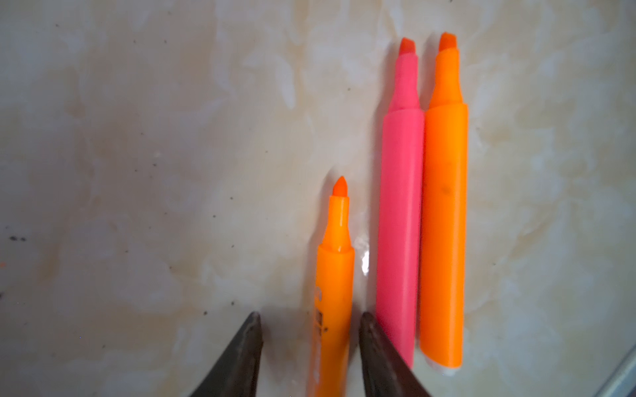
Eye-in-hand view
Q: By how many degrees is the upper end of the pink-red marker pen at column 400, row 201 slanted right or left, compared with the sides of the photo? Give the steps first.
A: Ends: upper column 405, row 38; lower column 394, row 363
Result: right by 2°
